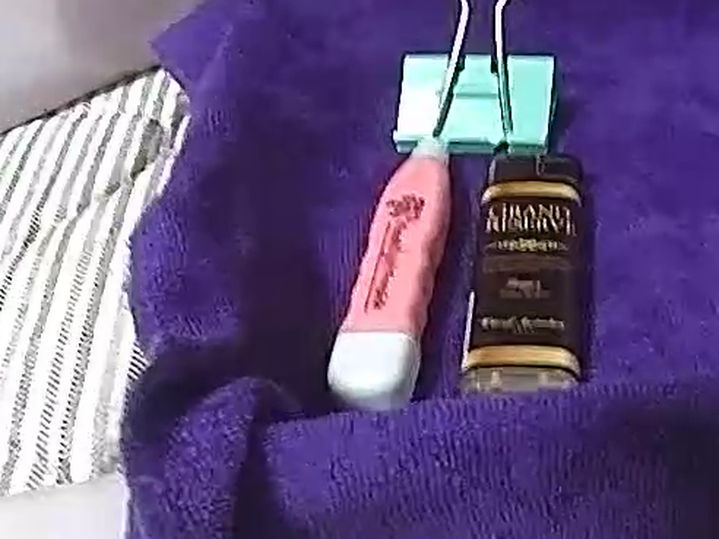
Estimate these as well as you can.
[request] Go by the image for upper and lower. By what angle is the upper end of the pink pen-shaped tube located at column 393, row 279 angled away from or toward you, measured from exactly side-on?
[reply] 49 degrees away from me
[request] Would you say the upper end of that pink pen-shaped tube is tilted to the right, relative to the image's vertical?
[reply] yes
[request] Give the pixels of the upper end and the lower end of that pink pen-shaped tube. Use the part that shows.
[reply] column 431, row 153 and column 360, row 407
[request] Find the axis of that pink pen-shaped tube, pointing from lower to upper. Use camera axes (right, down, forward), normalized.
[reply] [0.20, -0.65, 0.74]
